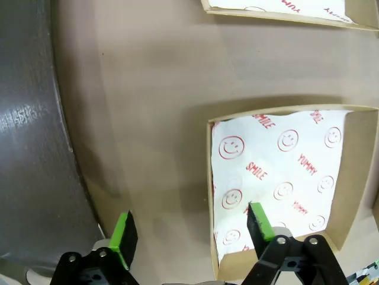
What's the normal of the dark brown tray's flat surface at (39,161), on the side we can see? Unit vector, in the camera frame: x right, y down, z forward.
[0.02, 0.32, -0.95]
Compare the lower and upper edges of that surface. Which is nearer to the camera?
The upper edge
